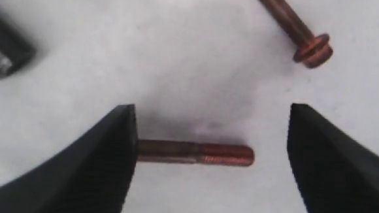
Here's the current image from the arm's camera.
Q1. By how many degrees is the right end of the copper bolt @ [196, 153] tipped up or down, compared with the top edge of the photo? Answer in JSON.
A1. {"direction": "down", "degrees": 4}

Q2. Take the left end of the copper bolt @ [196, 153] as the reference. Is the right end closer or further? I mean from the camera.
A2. further

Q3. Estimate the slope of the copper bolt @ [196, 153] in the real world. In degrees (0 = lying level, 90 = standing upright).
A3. 9°

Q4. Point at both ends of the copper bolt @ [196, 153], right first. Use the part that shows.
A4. [254, 157] and [137, 150]

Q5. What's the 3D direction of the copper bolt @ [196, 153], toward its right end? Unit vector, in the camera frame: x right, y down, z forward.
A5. [0.93, 0.12, 0.36]

